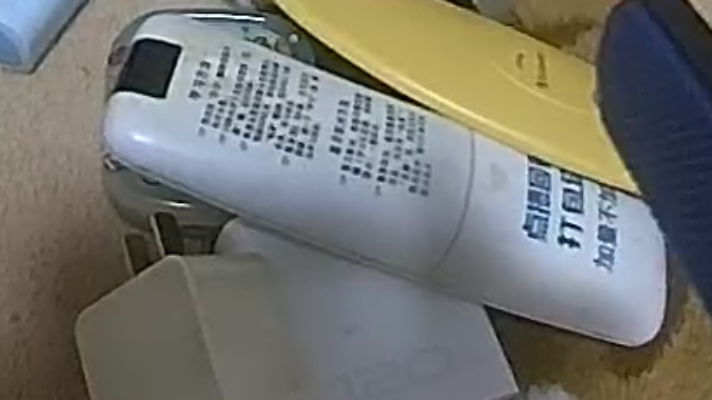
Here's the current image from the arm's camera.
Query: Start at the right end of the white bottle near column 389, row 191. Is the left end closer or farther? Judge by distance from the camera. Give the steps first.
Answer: Ends: left column 109, row 65; right column 674, row 296
Axis, right to left (right, down, forward): x=-0.89, y=-0.40, z=-0.24
Result: closer
